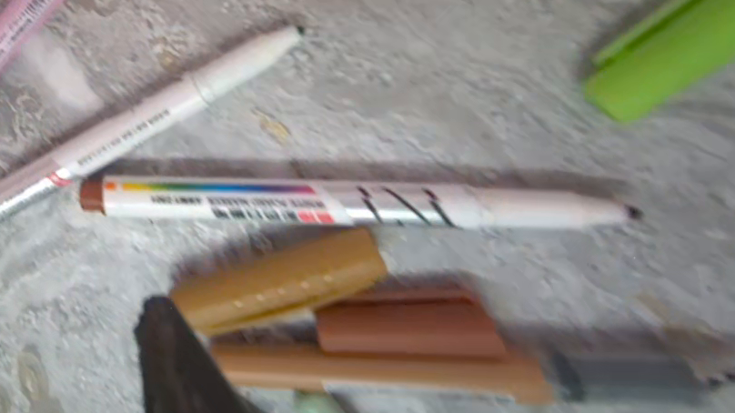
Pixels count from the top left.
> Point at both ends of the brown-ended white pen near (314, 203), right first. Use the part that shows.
(640, 212) and (80, 195)
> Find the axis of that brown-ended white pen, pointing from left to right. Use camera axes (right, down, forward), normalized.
x=0.98, y=-0.05, z=0.18
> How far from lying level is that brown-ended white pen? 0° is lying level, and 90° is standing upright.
1 degree
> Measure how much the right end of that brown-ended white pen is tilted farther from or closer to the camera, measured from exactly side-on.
7 degrees farther
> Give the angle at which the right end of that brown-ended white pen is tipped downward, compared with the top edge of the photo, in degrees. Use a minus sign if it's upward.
2
